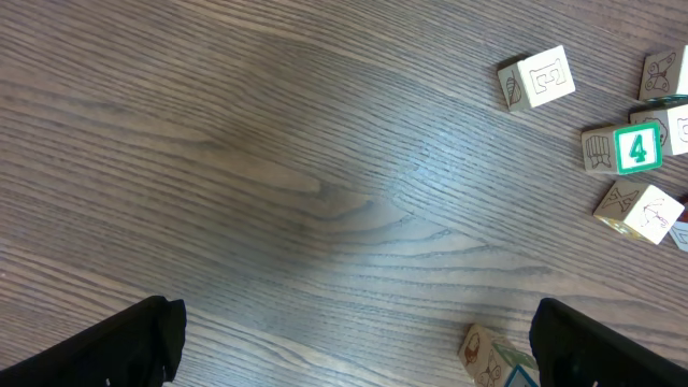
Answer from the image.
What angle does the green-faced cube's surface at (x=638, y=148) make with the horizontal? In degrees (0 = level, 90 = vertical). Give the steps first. Normal (right, down, forward): (-0.01, 0.14, -0.99)
Up: (0.03, 0.11, -0.99)
Result: 3 degrees
